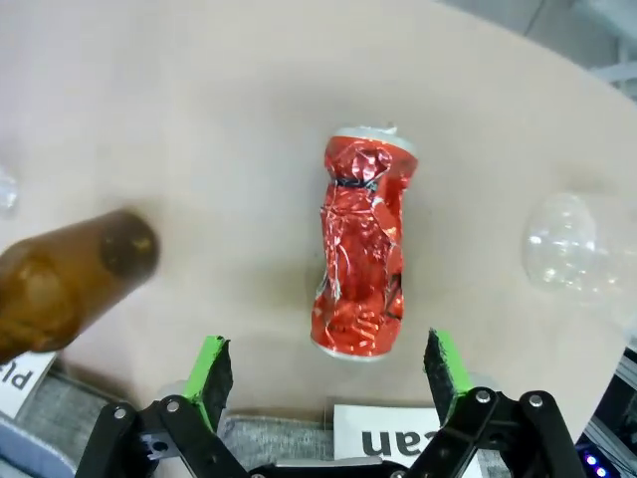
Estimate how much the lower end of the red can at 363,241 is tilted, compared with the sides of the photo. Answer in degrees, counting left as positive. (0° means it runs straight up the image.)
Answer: 4
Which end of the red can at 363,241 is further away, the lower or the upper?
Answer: lower
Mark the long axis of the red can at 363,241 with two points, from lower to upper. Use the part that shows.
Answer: 353,357 and 370,126
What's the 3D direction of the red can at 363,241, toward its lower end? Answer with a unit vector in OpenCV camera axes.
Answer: [-0.05, 0.98, 0.19]
